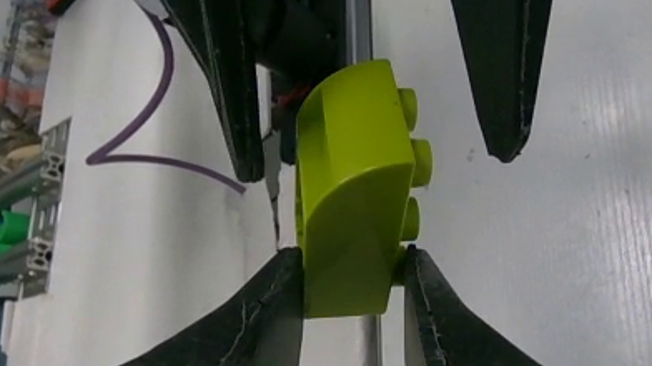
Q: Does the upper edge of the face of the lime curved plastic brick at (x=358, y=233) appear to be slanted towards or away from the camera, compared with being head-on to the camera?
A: towards the camera
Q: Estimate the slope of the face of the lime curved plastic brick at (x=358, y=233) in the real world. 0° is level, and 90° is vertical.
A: 81 degrees
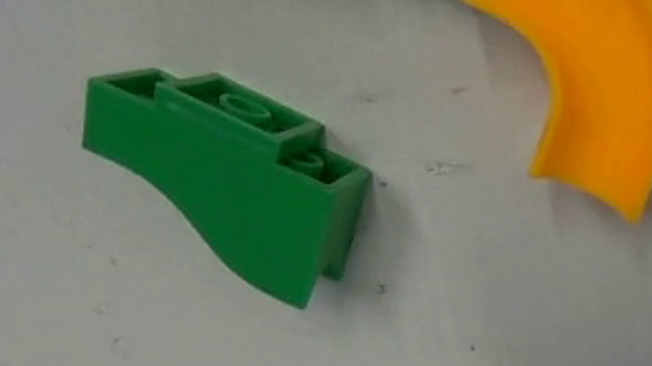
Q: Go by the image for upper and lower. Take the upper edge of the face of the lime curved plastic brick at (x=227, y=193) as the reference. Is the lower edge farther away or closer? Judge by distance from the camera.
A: farther away
